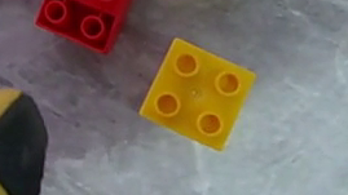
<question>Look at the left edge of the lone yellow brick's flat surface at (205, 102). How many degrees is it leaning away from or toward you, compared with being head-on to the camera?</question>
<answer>toward me by 5°</answer>
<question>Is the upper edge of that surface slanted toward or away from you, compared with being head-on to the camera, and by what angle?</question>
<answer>away from me by 1°</answer>
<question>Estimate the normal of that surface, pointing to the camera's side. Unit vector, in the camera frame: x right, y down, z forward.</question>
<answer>[0.03, -0.02, -1.00]</answer>
